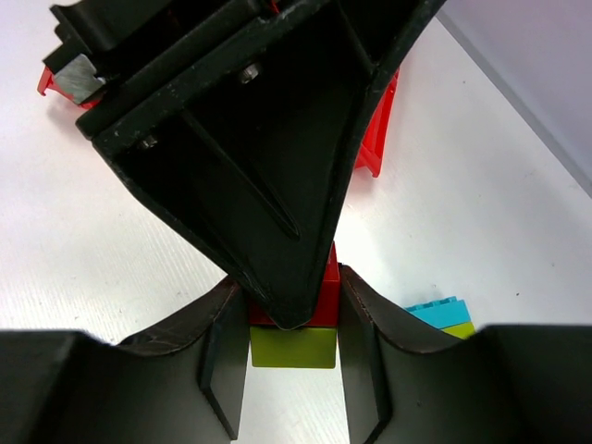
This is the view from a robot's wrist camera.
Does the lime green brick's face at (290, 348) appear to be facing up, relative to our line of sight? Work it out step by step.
Normal (right, down, forward): (-0.06, 0.40, -0.91)
Result: no
